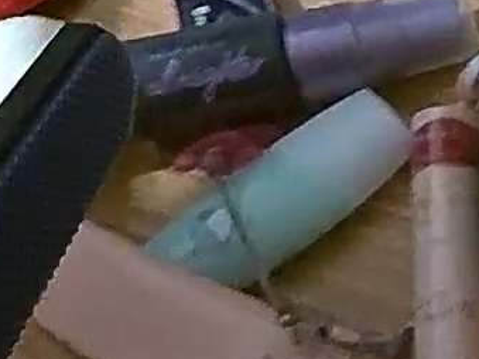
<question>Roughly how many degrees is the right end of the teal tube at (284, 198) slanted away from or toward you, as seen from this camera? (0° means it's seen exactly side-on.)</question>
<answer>Away by 2°</answer>
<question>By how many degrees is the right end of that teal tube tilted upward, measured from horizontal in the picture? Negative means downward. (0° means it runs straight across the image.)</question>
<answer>37</answer>
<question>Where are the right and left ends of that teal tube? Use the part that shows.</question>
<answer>(397, 112) and (169, 281)</answer>
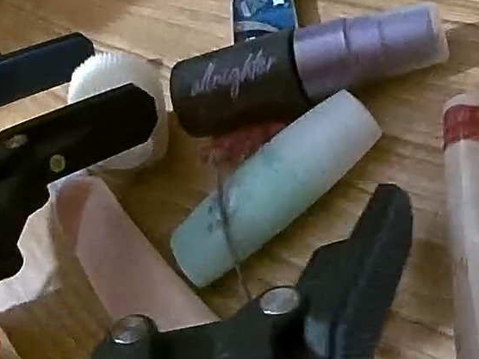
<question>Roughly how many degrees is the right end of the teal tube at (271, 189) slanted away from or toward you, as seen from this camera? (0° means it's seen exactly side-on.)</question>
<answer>Toward by 7°</answer>
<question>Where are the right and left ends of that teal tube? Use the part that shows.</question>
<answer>(367, 110) and (178, 270)</answer>
